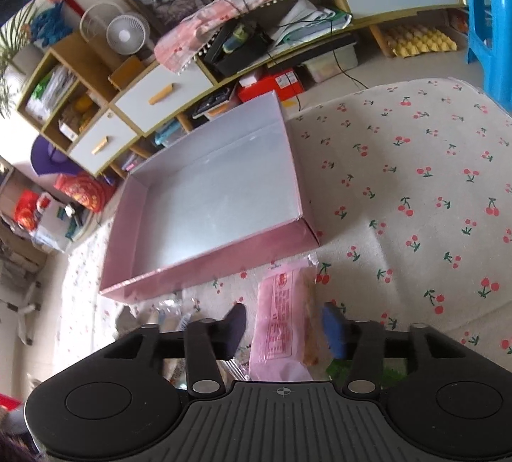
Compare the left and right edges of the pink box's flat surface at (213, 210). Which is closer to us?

the right edge

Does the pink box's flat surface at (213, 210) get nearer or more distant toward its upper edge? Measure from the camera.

more distant

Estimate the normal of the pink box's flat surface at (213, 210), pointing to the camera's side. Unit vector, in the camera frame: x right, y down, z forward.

x=-0.47, y=-0.45, z=-0.76

